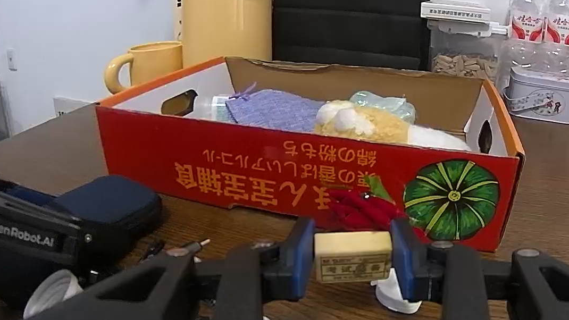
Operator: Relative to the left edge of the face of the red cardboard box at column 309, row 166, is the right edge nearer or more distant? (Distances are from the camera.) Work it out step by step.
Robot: Normal (right, down, forward): [-0.37, 0.43, -0.82]
Result: nearer
